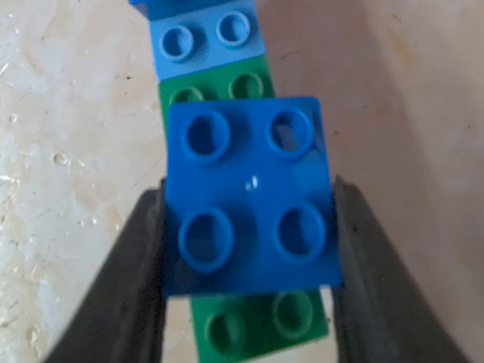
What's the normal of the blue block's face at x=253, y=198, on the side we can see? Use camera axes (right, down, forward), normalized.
x=0.03, y=-0.07, z=-1.00
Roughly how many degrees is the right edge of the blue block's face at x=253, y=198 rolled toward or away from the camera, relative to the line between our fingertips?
2 degrees away
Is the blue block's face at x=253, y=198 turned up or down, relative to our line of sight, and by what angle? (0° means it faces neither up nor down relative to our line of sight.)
2 degrees up
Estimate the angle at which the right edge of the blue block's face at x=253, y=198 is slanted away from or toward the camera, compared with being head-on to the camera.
3 degrees away
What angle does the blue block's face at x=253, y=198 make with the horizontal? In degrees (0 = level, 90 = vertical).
7 degrees
